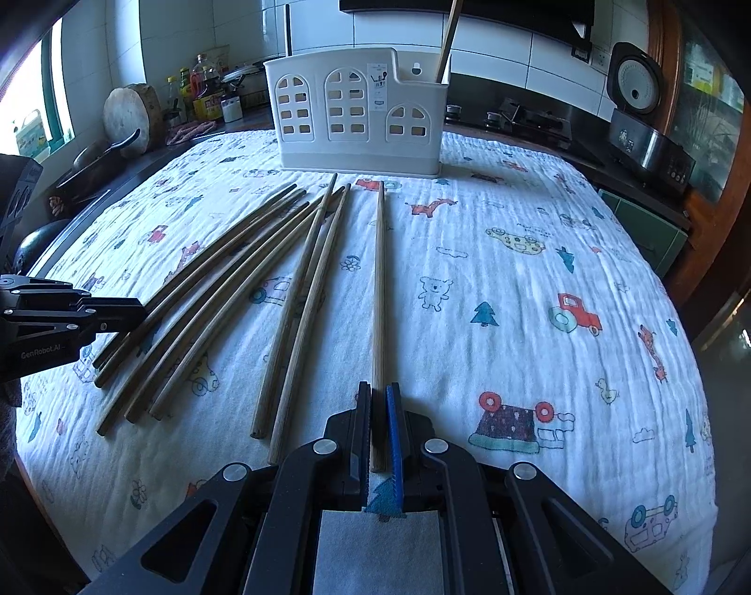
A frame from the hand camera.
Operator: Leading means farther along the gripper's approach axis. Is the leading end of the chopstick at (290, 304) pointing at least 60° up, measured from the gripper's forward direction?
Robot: No.
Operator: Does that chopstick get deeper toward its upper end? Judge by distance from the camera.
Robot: Yes.
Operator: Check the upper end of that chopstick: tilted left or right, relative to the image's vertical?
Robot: Right.
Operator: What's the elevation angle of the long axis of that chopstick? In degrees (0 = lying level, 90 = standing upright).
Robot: 2°.
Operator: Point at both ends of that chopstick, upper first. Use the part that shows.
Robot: (336, 173) and (256, 438)
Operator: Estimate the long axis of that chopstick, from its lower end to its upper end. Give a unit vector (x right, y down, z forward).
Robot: (0.06, -0.75, 0.66)
